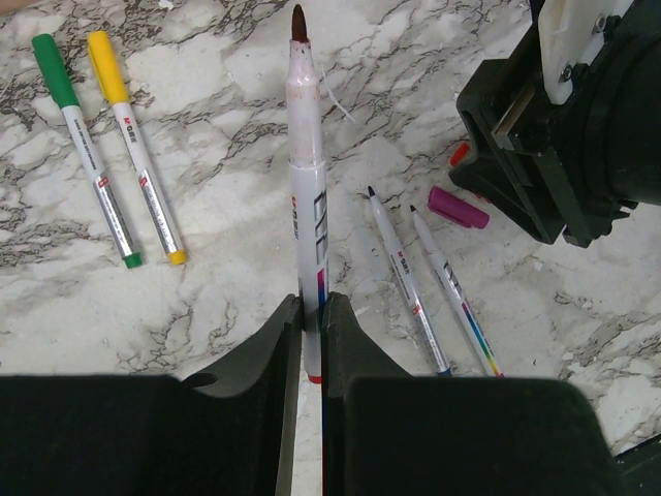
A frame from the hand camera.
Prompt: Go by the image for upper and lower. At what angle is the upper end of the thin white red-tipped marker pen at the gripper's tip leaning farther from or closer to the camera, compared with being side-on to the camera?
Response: 35 degrees closer to the camera

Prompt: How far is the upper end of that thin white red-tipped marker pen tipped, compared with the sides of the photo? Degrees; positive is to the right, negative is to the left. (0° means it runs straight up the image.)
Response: -2

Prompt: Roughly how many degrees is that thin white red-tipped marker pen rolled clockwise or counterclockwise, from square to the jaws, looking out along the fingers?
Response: 0 degrees

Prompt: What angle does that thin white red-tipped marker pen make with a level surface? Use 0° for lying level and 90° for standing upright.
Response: 32 degrees

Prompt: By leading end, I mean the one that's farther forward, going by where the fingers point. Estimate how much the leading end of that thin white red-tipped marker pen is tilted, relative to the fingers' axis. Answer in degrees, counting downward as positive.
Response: -75

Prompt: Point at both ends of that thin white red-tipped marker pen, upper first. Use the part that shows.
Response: [301, 5] and [316, 383]

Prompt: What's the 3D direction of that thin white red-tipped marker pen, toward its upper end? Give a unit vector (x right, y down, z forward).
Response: [-0.01, -0.82, -0.57]

